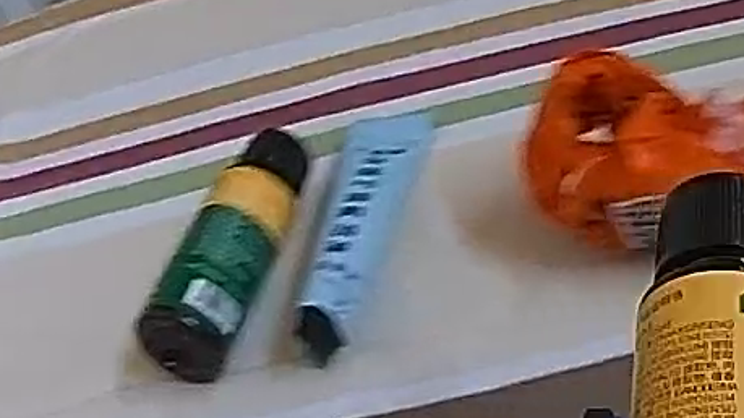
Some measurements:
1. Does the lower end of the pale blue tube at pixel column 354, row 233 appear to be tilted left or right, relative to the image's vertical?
left
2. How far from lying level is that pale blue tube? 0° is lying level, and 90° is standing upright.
8°
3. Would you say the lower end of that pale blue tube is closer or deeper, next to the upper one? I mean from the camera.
closer
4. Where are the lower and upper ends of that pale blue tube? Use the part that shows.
column 312, row 362 and column 400, row 105
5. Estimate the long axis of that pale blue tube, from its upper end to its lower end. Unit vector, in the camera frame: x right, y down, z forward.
[-0.20, 0.57, -0.80]
